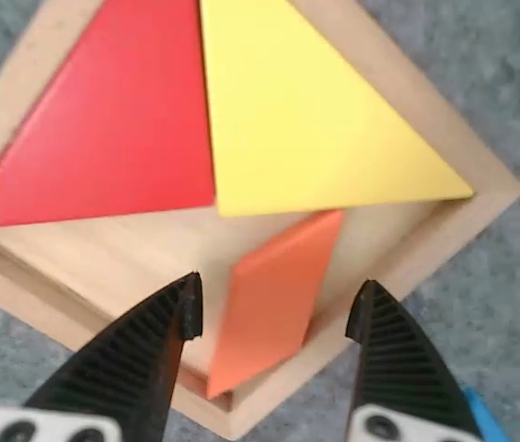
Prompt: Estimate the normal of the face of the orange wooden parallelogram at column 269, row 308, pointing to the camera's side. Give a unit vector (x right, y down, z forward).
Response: [0.10, 0.39, -0.92]

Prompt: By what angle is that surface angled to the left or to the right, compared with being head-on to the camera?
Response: To the right by 8°.

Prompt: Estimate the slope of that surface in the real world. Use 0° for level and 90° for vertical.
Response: 1°.

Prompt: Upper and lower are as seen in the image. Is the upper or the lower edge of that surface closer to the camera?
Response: The upper edge.

